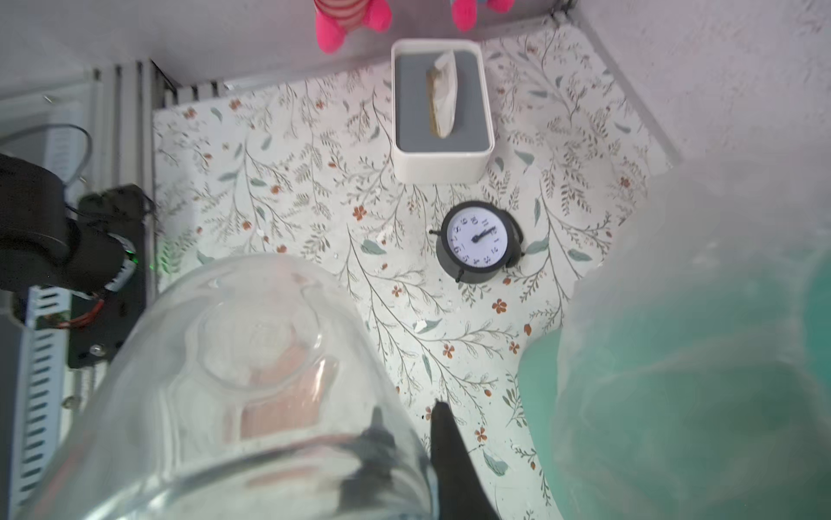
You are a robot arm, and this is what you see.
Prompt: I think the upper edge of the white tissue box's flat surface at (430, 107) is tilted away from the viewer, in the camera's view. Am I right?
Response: Yes.

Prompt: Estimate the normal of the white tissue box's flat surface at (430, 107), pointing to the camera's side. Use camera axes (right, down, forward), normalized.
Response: x=0.00, y=-0.33, z=-0.94

